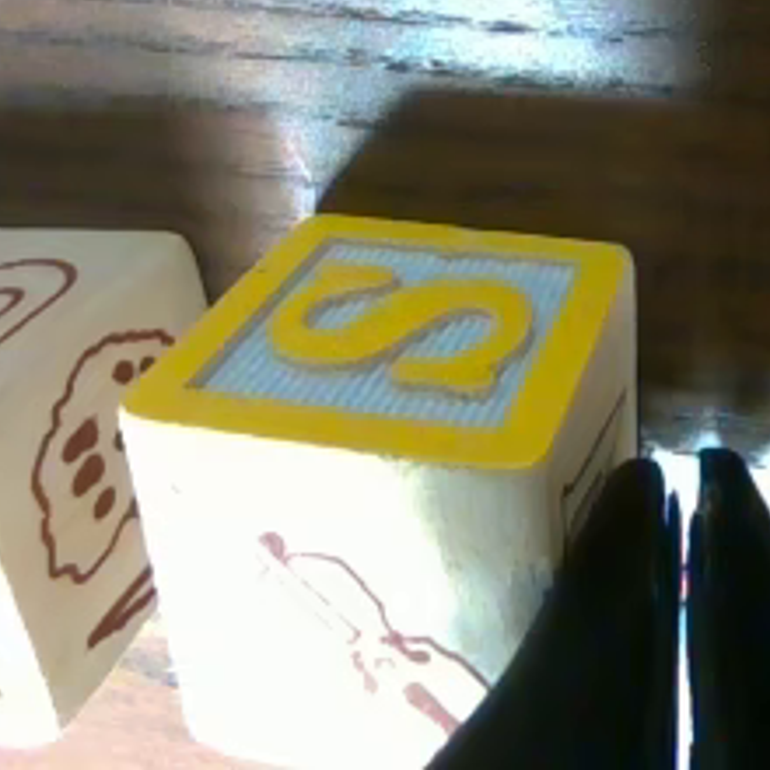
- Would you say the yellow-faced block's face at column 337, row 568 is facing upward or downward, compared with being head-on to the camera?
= Down
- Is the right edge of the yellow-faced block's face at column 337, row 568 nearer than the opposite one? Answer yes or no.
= Yes
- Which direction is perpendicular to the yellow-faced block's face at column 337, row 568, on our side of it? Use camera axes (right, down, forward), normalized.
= [-0.38, 0.55, -0.75]
